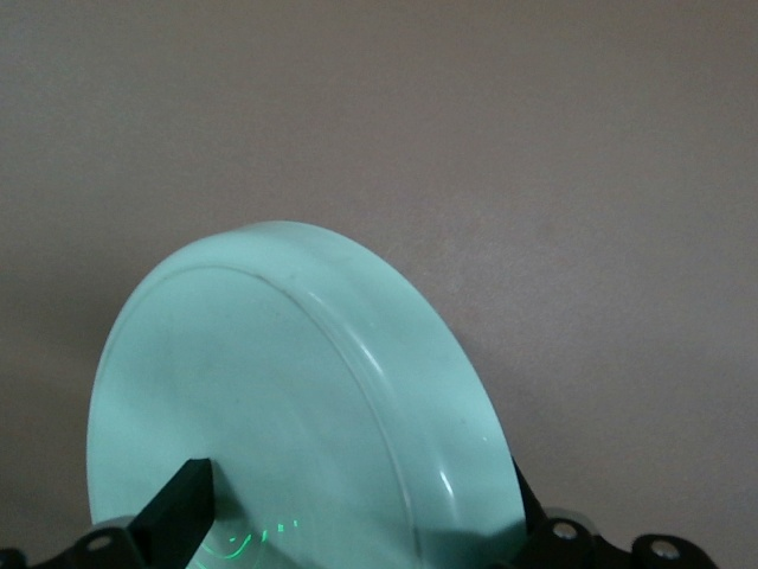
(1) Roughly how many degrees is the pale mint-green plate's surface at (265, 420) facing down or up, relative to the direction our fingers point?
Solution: down by 3°
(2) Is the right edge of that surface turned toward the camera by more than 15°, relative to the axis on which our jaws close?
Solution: yes
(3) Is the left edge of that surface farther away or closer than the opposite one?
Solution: farther away
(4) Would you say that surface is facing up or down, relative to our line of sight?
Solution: down
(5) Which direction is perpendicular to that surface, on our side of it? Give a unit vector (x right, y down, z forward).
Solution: (-0.47, 0.12, -0.87)
